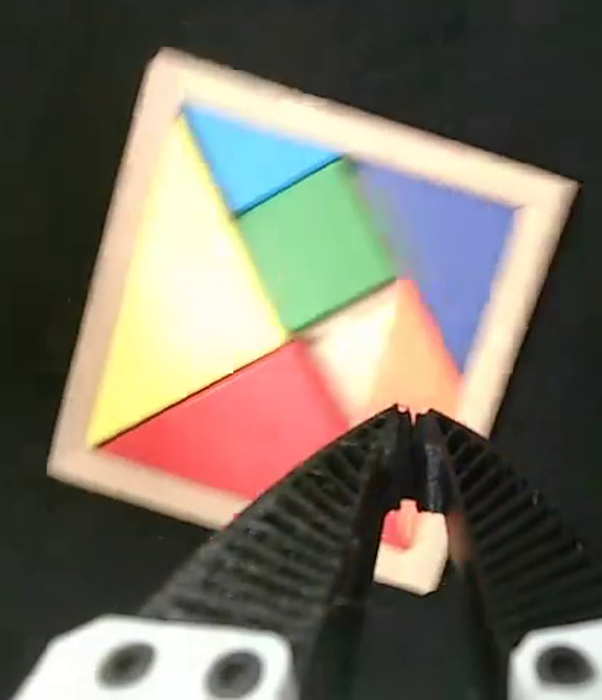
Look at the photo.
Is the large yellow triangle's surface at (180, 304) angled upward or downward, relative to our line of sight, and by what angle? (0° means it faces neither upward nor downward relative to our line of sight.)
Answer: 5 deg down
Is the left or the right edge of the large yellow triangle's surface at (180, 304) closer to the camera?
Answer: Right
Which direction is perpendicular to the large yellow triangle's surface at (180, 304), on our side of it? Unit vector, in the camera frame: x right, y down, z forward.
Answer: x=-0.31, y=0.14, z=-0.94
